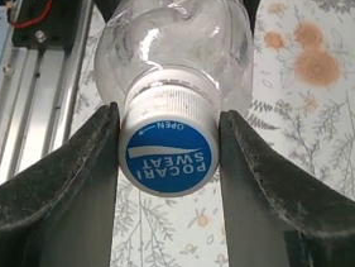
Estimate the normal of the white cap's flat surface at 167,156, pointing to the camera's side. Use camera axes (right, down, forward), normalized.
x=-0.01, y=0.50, z=-0.87
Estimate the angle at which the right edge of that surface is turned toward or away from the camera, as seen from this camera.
2 degrees toward.
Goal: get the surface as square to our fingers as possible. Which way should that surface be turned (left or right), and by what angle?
Turn it 1 degree right.
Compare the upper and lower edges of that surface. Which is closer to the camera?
Upper.
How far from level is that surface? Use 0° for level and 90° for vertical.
53 degrees.
